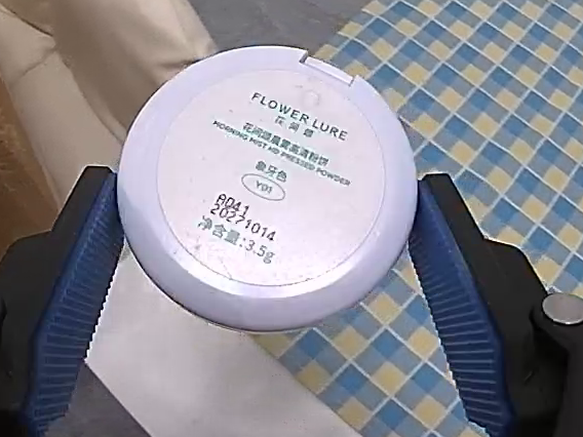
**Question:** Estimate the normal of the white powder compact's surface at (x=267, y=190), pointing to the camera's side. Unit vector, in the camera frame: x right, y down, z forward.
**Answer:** (0.04, -0.24, -0.97)

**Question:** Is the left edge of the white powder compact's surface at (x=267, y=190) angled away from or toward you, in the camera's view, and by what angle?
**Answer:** 0°

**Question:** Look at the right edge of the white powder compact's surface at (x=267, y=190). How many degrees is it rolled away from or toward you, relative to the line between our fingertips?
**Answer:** Toward by 1°

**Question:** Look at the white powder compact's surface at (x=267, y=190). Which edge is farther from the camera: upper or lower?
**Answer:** Upper

